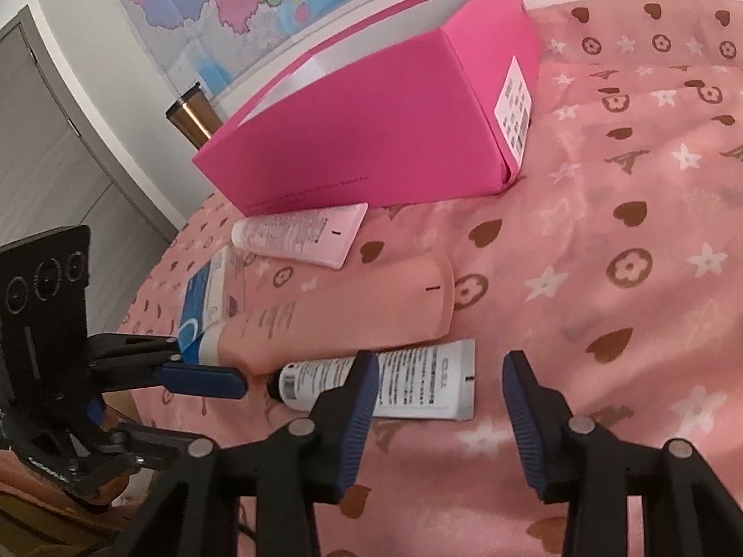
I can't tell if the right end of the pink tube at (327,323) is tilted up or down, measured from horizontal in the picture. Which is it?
Up.
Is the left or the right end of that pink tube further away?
Left.
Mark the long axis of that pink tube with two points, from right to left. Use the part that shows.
(457,286) and (198,358)
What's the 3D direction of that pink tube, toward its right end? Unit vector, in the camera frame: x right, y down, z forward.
x=0.92, y=-0.28, z=-0.26
